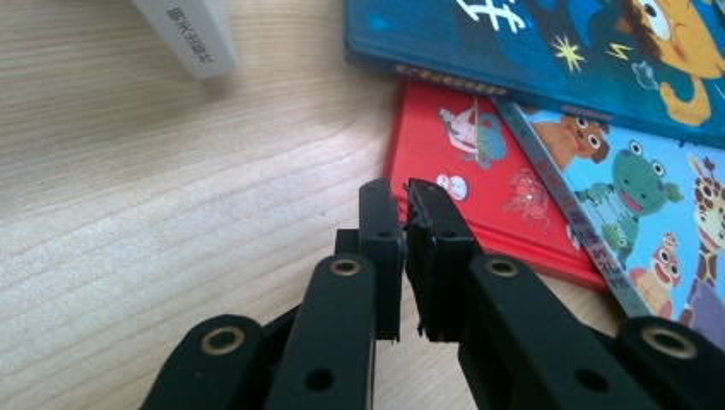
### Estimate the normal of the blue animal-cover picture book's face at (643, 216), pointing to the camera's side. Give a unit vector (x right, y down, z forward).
(0.32, -0.30, -0.90)

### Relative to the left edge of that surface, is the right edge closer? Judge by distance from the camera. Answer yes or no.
No.

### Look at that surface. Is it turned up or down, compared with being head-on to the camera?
Up.

